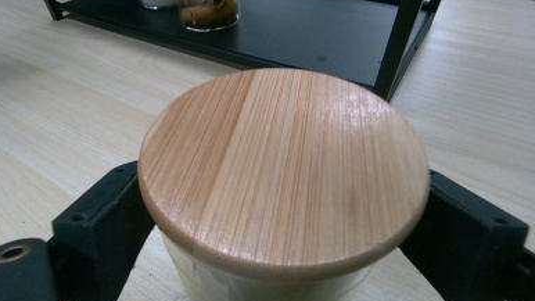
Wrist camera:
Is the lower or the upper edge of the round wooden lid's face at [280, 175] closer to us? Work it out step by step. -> Normal (right, down, forward): x=0.05, y=-0.70, z=-0.71
Result: the lower edge
